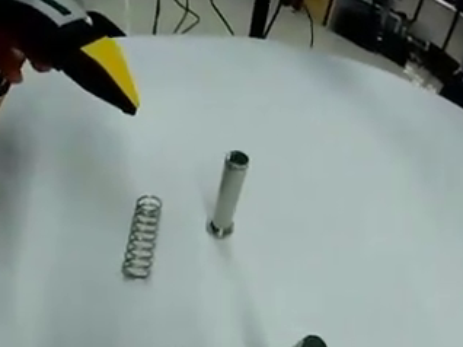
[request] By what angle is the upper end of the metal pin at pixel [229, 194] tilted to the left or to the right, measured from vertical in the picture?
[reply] 13° to the right
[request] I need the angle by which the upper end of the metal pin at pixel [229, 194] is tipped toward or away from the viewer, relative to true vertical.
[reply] 1° toward the viewer
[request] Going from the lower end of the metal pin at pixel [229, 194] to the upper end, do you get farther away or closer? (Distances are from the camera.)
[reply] closer
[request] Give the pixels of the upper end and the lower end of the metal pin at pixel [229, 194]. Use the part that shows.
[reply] [238, 150] and [218, 238]
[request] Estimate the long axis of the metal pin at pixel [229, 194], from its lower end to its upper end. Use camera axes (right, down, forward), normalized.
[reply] (0.17, -0.72, -0.67)
